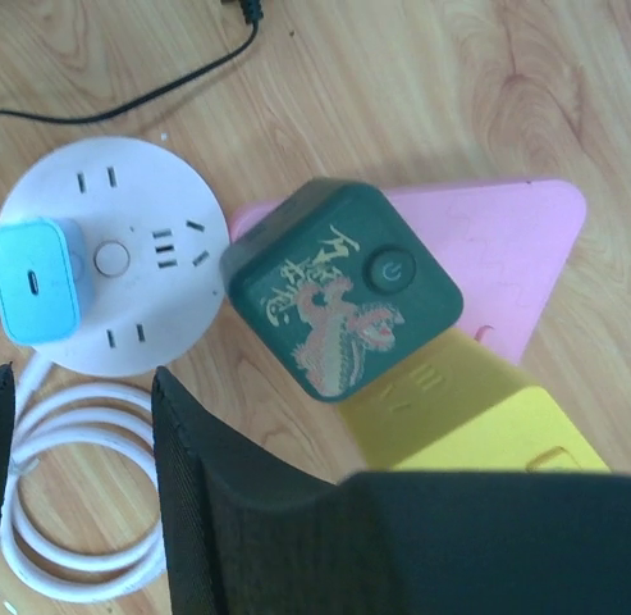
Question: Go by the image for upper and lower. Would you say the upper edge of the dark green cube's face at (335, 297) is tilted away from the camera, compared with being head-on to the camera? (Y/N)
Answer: N

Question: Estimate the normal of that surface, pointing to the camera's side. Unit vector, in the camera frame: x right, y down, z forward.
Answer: [0.20, 0.24, -0.95]

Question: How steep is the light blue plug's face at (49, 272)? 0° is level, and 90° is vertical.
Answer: 2°.

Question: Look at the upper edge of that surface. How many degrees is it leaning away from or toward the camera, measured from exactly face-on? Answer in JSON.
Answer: {"direction": "toward", "degrees": 4}

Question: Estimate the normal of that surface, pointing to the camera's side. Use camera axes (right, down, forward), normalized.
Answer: [0.35, 0.13, -0.93]

